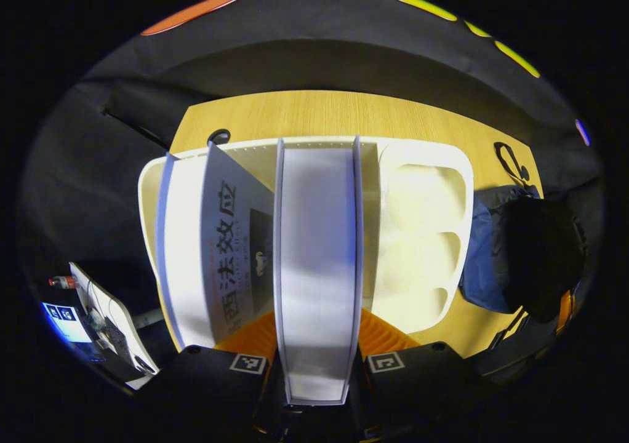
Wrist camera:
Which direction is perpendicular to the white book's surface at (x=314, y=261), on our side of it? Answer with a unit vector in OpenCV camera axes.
[-0.01, -0.08, -1.00]
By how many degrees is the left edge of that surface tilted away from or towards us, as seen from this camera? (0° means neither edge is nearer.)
0 degrees
